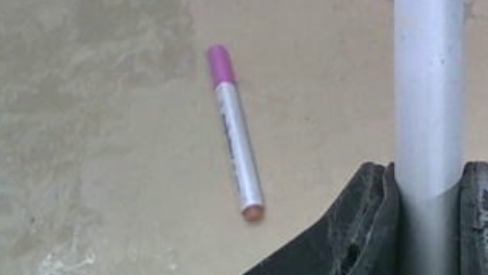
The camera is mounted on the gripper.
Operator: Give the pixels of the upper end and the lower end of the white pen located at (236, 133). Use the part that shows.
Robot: (215, 45) and (256, 221)
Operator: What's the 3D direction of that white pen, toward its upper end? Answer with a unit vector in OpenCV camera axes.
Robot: x=-0.21, y=-0.87, z=0.45
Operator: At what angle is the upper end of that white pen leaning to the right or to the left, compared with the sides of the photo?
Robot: to the left by 13°
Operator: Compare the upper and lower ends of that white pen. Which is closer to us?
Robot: the lower end
